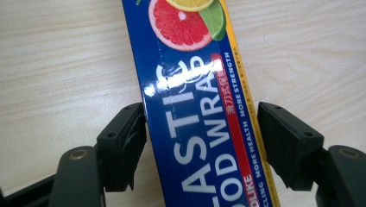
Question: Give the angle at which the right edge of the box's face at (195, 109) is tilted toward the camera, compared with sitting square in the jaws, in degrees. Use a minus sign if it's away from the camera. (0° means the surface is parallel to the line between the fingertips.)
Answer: -7

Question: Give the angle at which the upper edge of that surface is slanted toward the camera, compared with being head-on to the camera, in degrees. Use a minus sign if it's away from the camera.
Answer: -5

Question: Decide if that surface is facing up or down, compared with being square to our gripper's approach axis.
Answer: up

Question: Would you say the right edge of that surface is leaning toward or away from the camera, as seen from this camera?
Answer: away from the camera

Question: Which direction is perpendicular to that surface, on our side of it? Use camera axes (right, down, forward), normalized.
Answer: [0.12, -0.11, -0.99]

